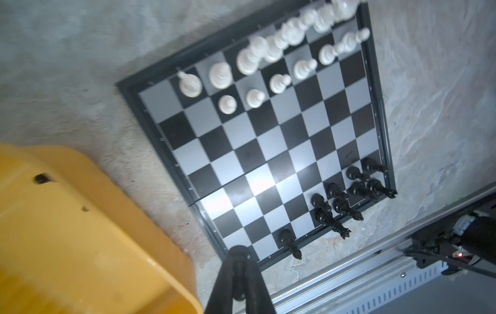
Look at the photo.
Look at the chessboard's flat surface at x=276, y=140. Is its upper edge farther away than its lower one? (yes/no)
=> no
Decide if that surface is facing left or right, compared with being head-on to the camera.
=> right
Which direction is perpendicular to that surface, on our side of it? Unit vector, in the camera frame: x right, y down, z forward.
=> x=0.25, y=0.21, z=-0.95
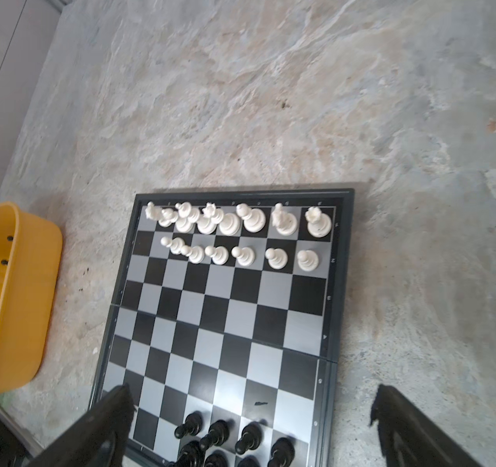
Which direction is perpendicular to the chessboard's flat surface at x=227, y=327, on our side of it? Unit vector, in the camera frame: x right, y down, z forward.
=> x=-0.43, y=-0.26, z=-0.86
